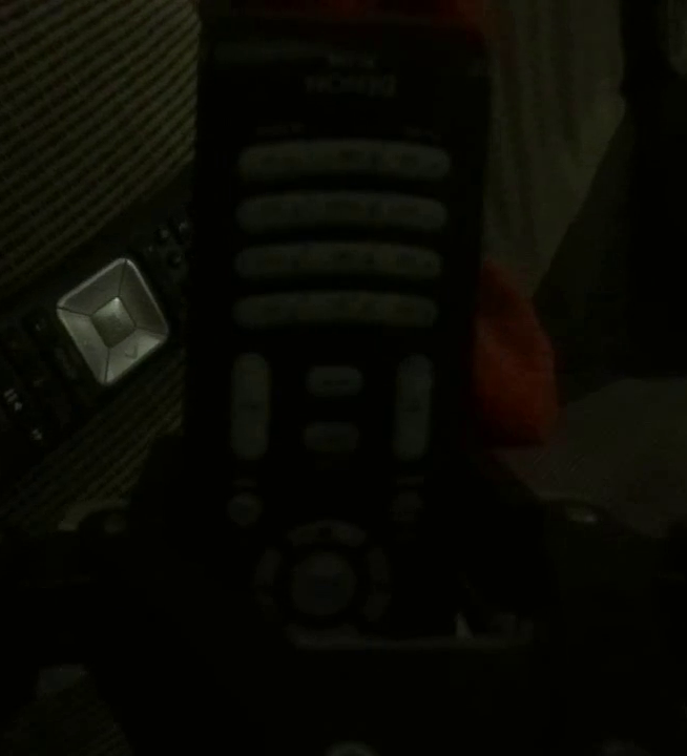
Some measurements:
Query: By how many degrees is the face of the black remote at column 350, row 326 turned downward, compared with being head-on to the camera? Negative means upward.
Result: 5
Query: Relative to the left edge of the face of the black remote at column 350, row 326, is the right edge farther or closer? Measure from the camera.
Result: Farther
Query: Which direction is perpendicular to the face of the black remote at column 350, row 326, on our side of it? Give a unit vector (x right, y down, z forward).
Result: [0.27, 0.14, -0.95]
